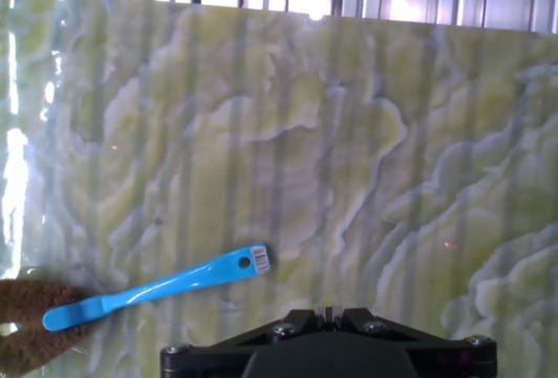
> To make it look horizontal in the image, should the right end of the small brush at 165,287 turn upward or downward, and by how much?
Turn it downward by 16 degrees.
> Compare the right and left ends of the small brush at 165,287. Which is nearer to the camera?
The right end.
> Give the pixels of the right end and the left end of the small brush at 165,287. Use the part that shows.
268,256 and 43,323
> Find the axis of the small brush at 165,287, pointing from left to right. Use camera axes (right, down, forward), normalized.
x=0.95, y=-0.28, z=-0.11
